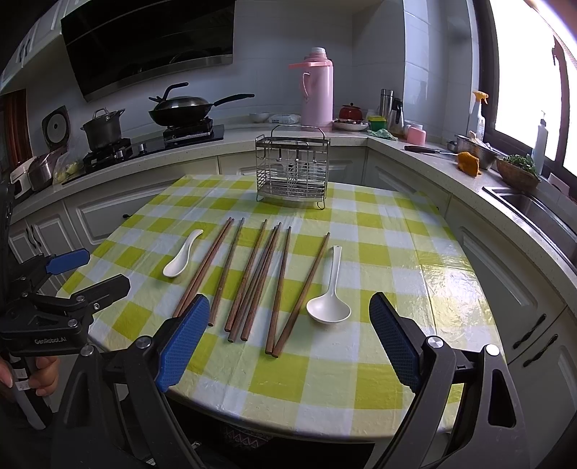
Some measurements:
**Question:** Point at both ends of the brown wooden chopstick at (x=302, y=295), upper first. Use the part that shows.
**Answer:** (x=328, y=232) and (x=274, y=357)

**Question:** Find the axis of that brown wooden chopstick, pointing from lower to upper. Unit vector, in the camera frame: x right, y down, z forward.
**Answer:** x=0.35, y=-0.54, z=0.76

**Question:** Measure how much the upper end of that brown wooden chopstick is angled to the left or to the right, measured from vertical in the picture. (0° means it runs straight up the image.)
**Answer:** to the right by 23 degrees

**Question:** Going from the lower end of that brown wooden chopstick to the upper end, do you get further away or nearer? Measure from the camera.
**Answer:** further away

